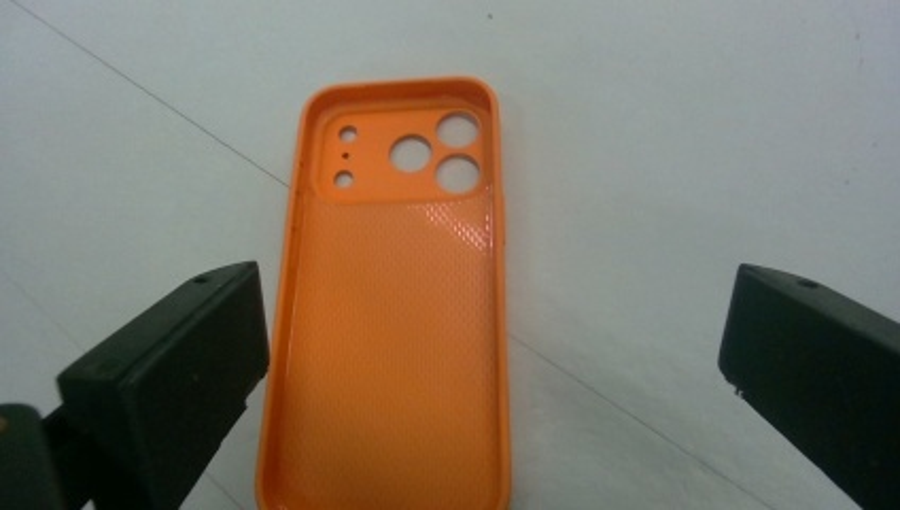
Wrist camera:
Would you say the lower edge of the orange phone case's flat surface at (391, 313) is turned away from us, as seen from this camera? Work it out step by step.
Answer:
Normal (right, down, forward): [-0.10, -0.34, -0.94]
Result: no
